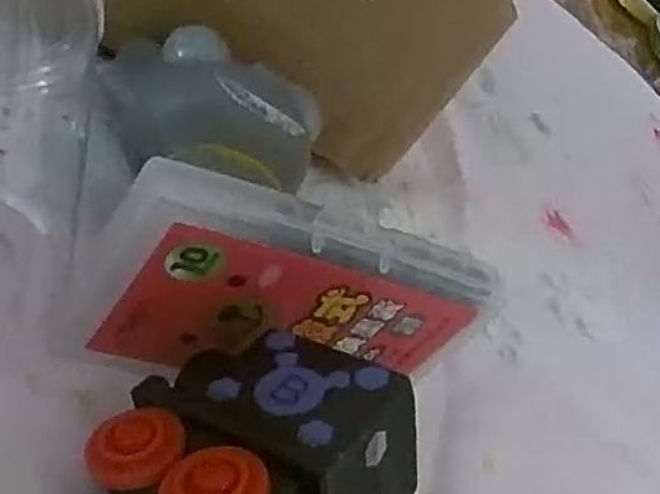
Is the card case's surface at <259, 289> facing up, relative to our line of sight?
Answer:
no
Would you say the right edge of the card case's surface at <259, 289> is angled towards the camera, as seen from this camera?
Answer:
no
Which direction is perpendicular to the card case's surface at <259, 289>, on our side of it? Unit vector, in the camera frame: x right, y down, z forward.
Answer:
(0.20, 0.76, -0.62)
